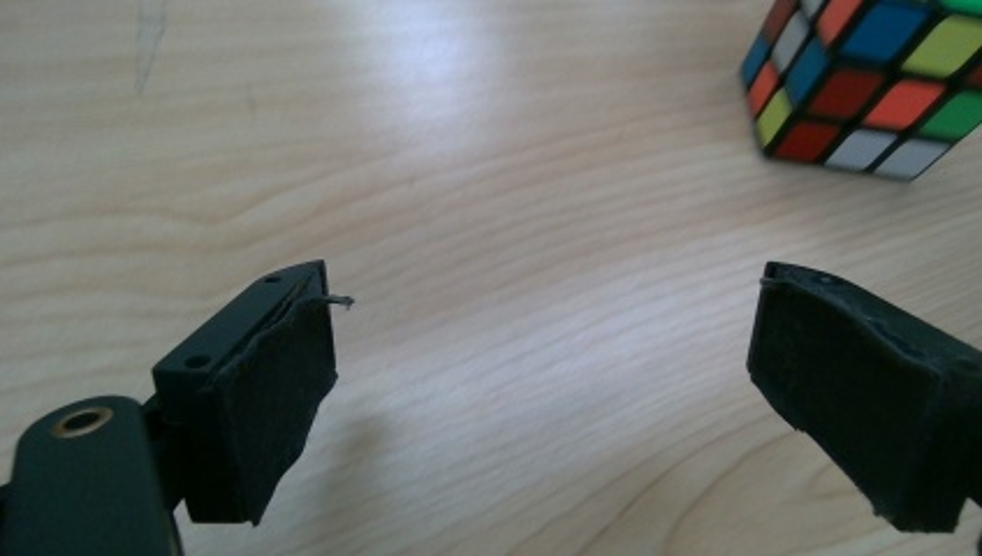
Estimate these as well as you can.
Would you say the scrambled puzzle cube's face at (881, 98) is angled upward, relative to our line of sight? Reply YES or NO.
NO

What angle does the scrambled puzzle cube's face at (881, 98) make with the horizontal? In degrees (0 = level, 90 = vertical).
87°.

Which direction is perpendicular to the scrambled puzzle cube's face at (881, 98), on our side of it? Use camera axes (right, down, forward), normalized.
(-0.15, 0.79, -0.59)

